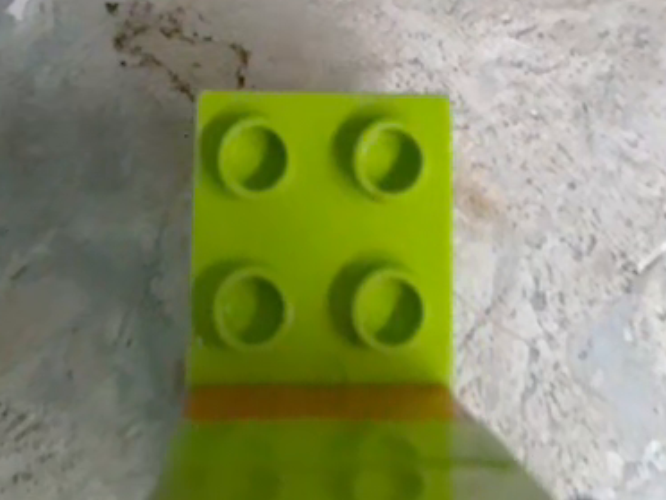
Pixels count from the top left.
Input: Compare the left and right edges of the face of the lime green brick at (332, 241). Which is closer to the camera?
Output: The right edge
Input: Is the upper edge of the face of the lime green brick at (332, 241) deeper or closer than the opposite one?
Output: Closer
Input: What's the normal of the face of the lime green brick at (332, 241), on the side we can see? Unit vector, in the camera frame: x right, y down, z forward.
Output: (-0.17, 0.28, -0.94)
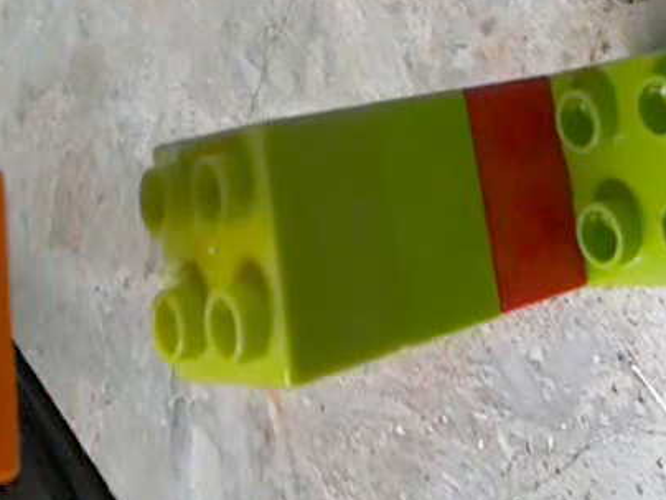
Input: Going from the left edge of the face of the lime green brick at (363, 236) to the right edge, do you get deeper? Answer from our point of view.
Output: Yes
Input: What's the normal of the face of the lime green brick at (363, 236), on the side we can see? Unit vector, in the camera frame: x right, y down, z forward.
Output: (0.50, -0.02, -0.87)
